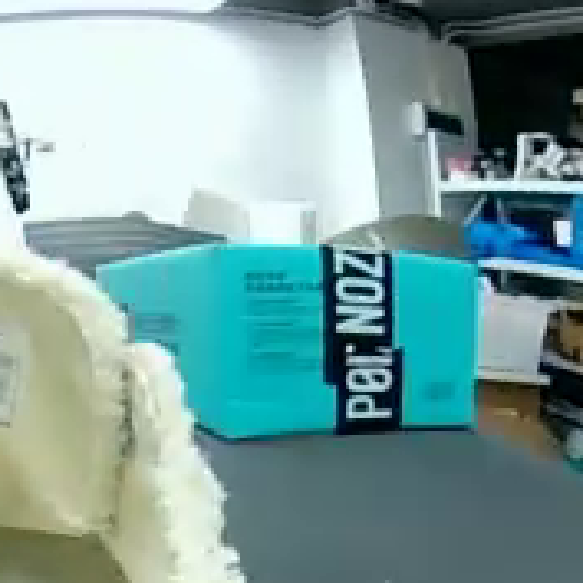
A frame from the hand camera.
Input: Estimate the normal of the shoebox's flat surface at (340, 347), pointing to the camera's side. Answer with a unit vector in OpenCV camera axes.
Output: [0.46, 0.02, -0.89]
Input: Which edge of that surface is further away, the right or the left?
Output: right
